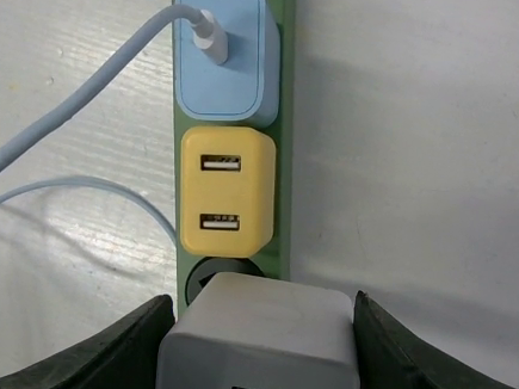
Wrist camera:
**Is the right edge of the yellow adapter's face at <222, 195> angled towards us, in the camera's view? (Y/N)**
Y

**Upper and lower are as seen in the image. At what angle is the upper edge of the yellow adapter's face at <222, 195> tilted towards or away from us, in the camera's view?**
4° towards

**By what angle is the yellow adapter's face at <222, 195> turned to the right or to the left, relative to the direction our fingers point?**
6° left

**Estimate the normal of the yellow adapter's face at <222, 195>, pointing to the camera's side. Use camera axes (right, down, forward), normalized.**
[-0.14, 0.06, -0.99]

